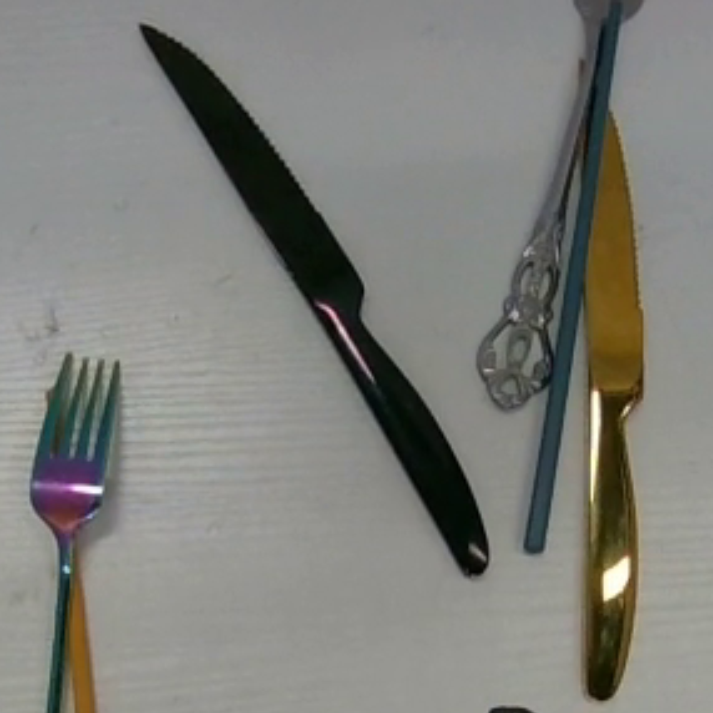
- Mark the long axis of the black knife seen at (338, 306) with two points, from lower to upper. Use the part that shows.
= (491, 566) and (163, 10)
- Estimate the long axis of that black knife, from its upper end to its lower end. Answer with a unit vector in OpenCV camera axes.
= x=0.51, y=0.84, z=-0.20
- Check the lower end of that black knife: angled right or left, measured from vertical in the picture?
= right
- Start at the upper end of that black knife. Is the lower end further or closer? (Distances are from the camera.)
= closer
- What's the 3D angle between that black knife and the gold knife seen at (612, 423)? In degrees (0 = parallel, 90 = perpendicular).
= 31 deg
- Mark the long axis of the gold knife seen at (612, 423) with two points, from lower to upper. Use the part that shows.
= (608, 699) and (614, 120)
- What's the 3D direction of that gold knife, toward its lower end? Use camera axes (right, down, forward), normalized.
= x=-0.01, y=0.96, z=-0.27
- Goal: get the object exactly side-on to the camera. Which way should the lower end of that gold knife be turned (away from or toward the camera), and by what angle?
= turn it 12 deg away from the camera
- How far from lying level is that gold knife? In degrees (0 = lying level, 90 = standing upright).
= 1 deg
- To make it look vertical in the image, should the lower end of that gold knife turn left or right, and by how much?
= turn it 1 deg right
